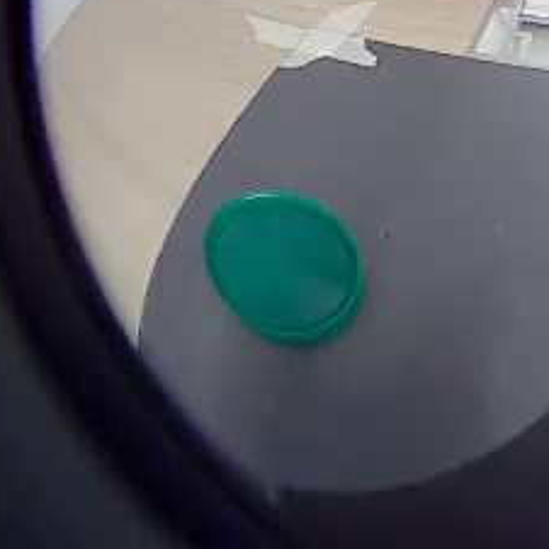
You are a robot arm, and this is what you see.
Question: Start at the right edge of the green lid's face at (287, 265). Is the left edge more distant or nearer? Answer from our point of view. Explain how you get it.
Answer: Normal (right, down, forward): (-0.24, -0.64, -0.73)
Result: more distant

